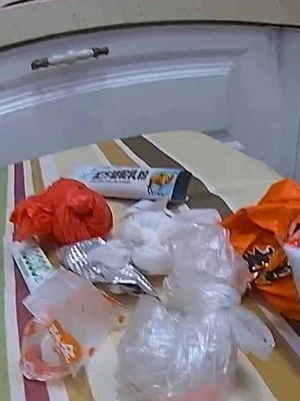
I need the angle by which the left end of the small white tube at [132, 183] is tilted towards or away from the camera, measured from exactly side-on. 41° away from the camera.
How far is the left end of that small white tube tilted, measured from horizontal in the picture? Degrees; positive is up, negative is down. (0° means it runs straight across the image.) 5
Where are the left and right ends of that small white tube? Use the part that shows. [74, 178] and [190, 189]
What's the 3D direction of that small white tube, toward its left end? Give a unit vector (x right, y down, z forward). x=-0.79, y=-0.12, z=0.61
